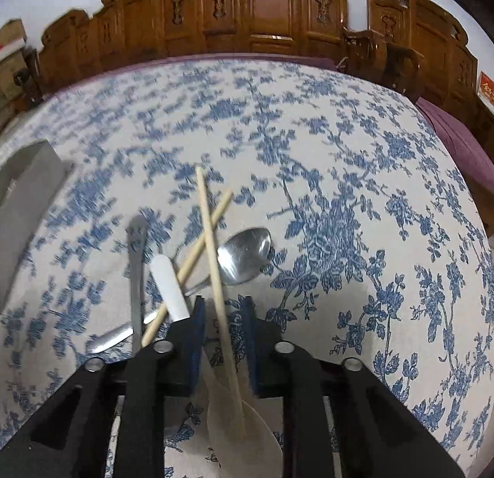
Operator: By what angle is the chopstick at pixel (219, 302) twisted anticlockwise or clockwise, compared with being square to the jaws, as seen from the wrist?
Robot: Anticlockwise by 13 degrees
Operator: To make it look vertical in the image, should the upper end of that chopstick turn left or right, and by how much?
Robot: Turn it right by 9 degrees
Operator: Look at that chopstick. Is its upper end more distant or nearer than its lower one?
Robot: More distant
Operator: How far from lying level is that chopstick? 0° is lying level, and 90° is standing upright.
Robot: 0 degrees
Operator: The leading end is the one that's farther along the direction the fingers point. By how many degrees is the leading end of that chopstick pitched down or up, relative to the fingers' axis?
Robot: Up by 46 degrees
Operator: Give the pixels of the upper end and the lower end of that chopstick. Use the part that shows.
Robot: (198, 166) and (242, 435)
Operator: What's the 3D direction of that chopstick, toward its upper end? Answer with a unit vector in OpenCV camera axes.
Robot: (-0.21, -0.84, 0.50)
